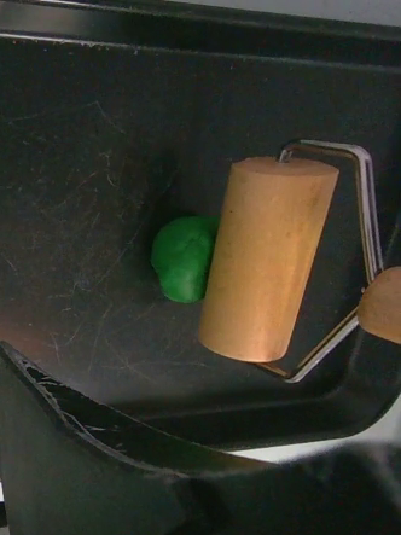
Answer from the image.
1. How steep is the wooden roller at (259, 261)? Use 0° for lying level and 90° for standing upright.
2 degrees
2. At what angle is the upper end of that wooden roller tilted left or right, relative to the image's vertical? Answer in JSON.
{"direction": "right", "degrees": 13}
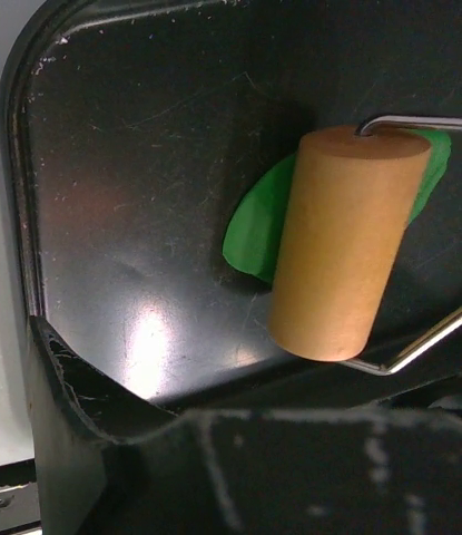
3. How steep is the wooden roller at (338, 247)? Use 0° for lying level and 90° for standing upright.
3 degrees
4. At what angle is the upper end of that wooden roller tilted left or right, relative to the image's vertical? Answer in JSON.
{"direction": "right", "degrees": 12}
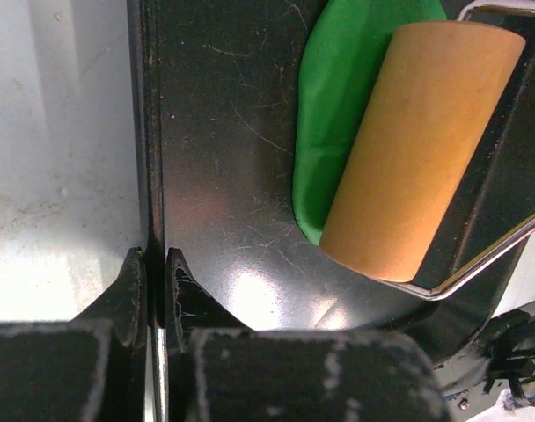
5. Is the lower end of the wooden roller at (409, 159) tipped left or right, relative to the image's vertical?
Left
